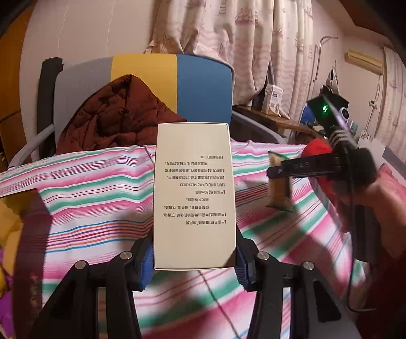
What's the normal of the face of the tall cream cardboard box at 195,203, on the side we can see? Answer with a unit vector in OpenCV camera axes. (0.08, -0.37, -0.93)
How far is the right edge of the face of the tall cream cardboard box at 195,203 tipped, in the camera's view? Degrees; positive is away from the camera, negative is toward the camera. 2
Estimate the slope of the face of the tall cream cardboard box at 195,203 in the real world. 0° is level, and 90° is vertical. 39 deg.
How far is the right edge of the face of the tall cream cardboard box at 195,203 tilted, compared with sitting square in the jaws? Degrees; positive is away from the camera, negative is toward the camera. 1
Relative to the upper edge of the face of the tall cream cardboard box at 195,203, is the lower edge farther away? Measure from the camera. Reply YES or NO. NO
